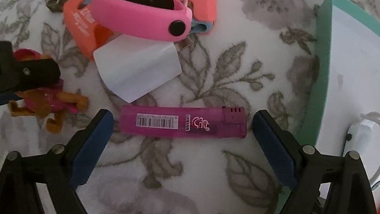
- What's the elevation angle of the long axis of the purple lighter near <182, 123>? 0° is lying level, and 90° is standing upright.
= 3°
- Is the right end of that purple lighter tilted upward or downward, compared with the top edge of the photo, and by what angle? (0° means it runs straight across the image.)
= Down by 1°
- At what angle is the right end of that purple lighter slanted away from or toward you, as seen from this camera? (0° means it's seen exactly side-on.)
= Toward by 3°
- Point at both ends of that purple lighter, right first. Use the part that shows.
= <247, 121> and <117, 119>
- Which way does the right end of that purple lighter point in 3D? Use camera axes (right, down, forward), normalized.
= [1.00, 0.01, 0.00]
